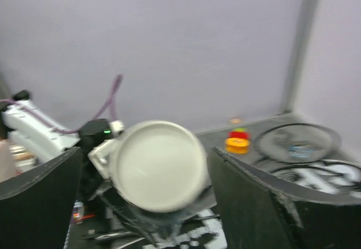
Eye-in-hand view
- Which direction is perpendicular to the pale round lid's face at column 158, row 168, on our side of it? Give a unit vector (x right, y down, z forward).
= (-0.02, -0.43, -0.90)
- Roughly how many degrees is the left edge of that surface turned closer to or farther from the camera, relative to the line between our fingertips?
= Farther from the camera by 9 degrees.
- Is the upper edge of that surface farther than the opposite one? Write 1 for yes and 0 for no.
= 1
